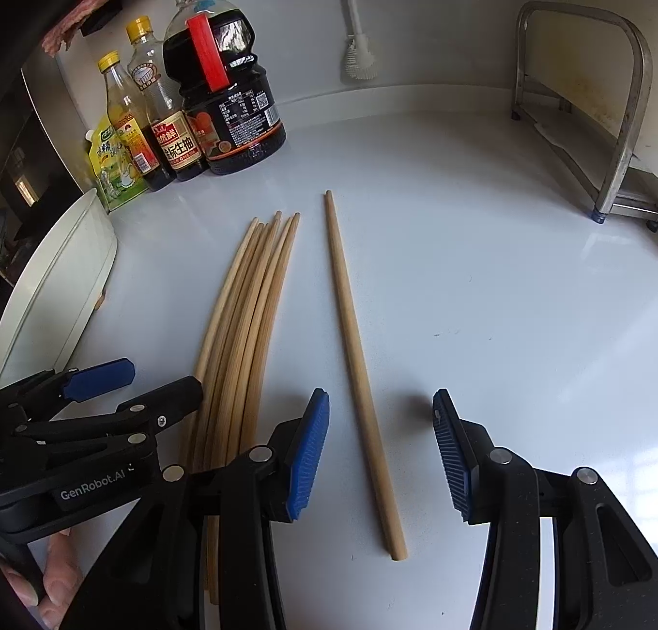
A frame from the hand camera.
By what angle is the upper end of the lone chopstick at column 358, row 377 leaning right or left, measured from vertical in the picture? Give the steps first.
Ends: upper column 327, row 190; lower column 398, row 561
Result: 11° left

